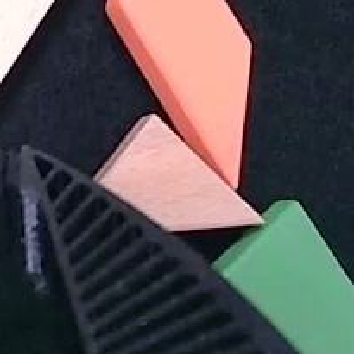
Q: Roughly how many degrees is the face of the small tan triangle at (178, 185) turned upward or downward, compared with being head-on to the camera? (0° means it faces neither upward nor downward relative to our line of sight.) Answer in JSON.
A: {"direction": "up", "degrees": 6}
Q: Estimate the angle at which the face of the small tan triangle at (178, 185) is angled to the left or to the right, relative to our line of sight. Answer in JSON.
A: {"direction": "right", "degrees": 27}
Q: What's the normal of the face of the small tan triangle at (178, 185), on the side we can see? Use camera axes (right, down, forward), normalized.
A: x=0.45, y=-0.10, z=-0.89
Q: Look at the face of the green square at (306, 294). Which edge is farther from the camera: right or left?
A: Right
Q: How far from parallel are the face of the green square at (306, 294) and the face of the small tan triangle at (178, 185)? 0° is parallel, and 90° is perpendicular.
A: 2 degrees
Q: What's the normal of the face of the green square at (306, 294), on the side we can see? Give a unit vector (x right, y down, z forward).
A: x=0.48, y=-0.08, z=-0.87
